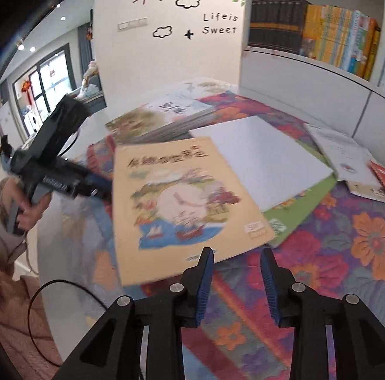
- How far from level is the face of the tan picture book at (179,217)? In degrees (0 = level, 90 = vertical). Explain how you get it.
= Normal (right, down, forward): [0.01, -0.69, -0.72]
Up: [-0.12, -0.68, -0.73]
Result: 8°
